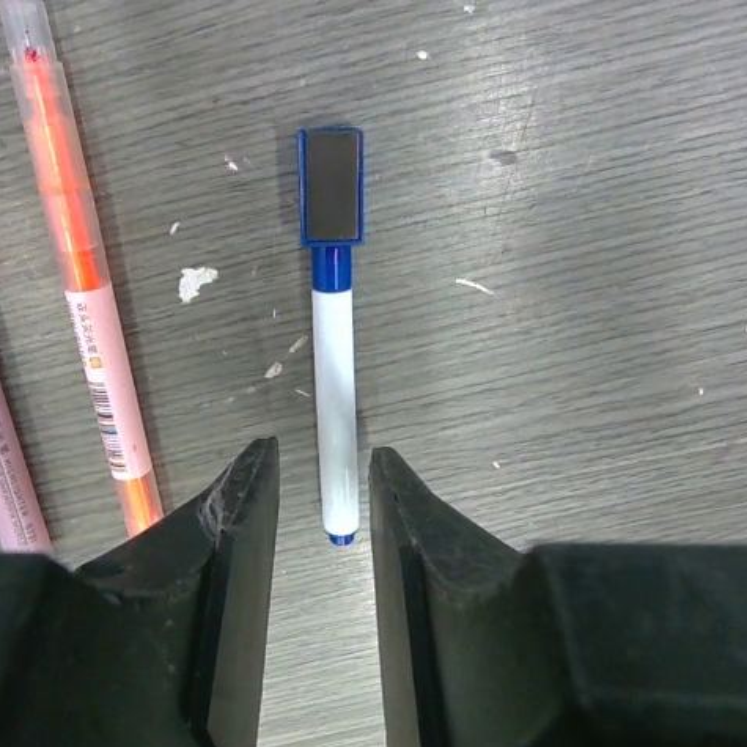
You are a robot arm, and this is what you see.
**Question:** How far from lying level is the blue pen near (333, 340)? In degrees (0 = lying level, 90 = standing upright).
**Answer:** 4°

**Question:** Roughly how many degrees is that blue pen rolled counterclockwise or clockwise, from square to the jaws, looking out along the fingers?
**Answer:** CCW by 3°

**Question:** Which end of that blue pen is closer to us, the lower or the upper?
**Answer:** upper

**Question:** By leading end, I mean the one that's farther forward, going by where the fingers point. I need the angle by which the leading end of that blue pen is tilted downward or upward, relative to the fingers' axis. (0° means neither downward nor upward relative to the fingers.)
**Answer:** up by 69°

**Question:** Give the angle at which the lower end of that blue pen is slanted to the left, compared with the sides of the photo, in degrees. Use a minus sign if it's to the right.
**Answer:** -2

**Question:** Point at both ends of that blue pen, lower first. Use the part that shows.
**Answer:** (340, 545) and (325, 128)

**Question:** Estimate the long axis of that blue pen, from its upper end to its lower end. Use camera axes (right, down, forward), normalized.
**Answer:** x=0.00, y=0.87, z=0.49

